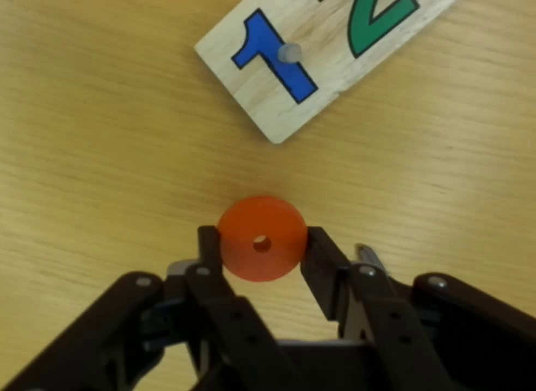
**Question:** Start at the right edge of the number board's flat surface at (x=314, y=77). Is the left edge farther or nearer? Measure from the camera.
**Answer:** Nearer

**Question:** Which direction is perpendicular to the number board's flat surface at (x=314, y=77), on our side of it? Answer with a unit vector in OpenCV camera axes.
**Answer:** [0.16, 0.33, -0.93]

